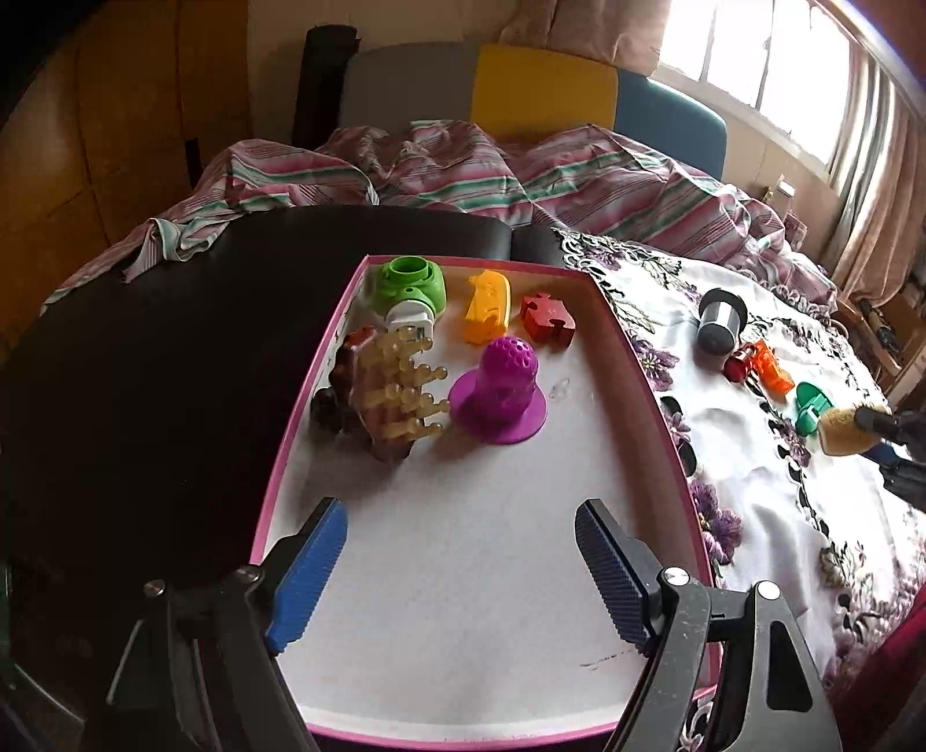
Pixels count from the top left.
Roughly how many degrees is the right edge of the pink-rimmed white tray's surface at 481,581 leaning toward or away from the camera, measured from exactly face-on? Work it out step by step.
Normal (right, down, forward): [0.07, -0.70, -0.71]
Result: 7° away
